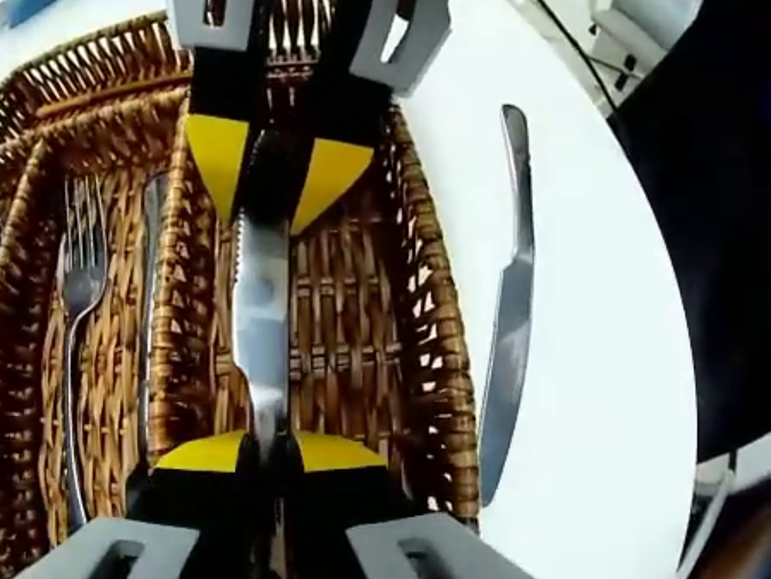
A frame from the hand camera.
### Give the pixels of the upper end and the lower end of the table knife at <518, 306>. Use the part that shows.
<514, 105> and <470, 501>

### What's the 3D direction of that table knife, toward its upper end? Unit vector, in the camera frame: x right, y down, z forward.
x=0.24, y=-0.89, z=0.38

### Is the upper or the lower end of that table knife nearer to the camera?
the lower end

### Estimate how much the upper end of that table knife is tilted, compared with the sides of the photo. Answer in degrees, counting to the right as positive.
6

